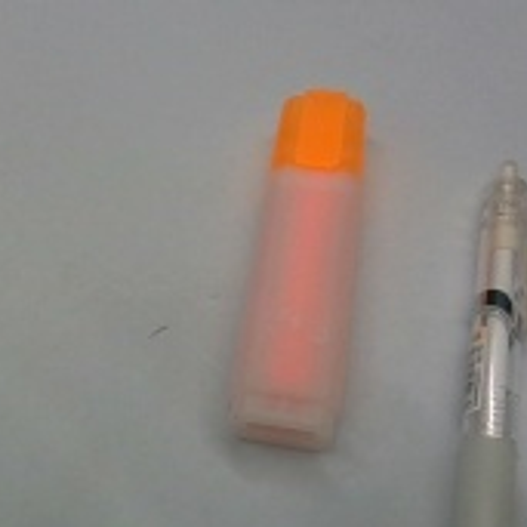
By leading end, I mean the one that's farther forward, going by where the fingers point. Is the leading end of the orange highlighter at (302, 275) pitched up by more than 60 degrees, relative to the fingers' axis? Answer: nope
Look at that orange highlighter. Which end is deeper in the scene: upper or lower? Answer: the upper end
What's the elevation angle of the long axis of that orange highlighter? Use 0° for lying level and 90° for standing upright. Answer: 3 degrees
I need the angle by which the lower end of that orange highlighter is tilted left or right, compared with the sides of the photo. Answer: left by 10 degrees
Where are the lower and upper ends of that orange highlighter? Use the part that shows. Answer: (273, 444) and (333, 92)
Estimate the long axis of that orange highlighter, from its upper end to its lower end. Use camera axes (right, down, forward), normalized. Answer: [-0.15, 0.76, -0.63]
